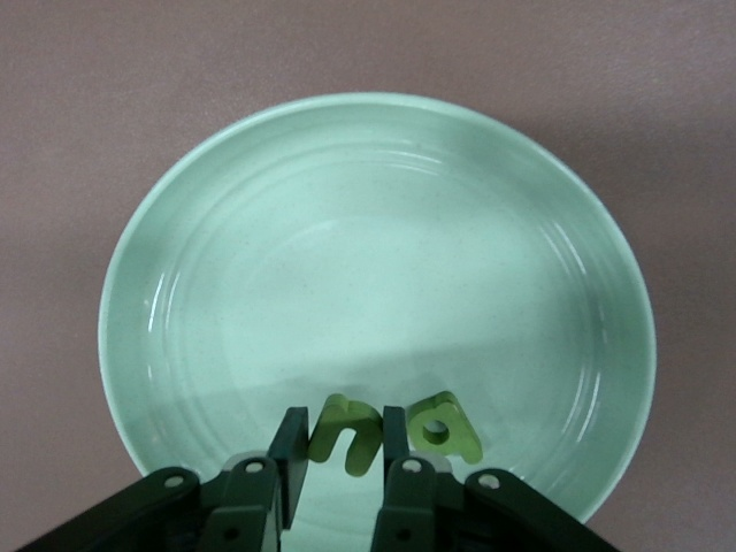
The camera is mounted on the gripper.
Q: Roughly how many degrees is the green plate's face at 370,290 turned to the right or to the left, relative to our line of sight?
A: 5° left
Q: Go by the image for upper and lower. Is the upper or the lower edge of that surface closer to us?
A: upper
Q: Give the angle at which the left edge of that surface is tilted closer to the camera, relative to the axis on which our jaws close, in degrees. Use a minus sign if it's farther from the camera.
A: -5
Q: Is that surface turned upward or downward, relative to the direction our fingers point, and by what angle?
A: 11° down
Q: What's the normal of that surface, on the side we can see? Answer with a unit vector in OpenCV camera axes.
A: (-0.09, 0.27, -0.96)
